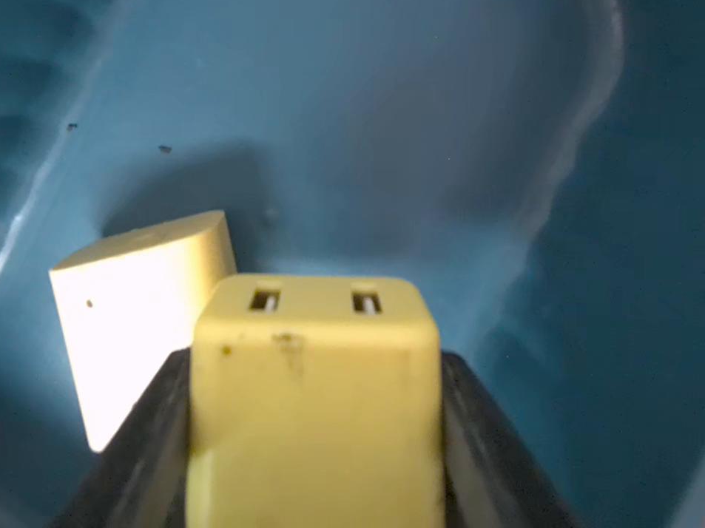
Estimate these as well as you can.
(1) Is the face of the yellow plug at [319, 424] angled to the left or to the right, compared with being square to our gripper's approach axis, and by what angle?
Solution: 0 degrees.
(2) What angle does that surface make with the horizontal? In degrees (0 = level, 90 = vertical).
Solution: 4 degrees.
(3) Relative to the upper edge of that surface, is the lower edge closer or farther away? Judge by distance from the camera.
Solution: Farther away.
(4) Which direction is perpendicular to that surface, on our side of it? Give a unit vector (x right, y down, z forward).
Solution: (0.07, 0.25, -0.96)
